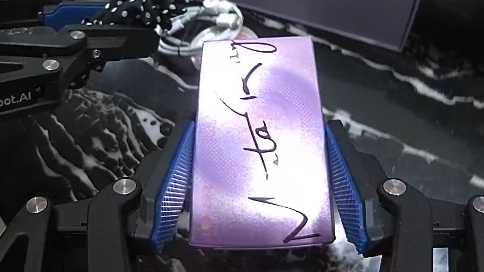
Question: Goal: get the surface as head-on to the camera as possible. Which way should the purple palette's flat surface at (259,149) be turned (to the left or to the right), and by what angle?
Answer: turn it 3° to the right

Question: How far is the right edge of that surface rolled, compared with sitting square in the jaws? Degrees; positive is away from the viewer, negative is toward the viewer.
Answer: -3

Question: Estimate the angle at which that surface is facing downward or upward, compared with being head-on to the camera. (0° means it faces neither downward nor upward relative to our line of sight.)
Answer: 18° upward

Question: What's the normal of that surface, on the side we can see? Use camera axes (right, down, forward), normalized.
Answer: (-0.11, -0.35, -0.93)

